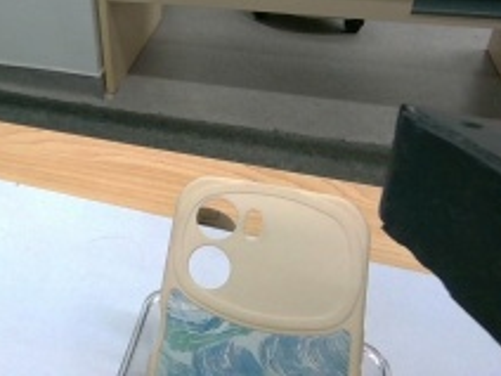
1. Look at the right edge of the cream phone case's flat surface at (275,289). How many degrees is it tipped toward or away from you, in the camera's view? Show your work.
Normal (right, down, forward): [-0.03, -0.17, -0.98]
Result: 0°.
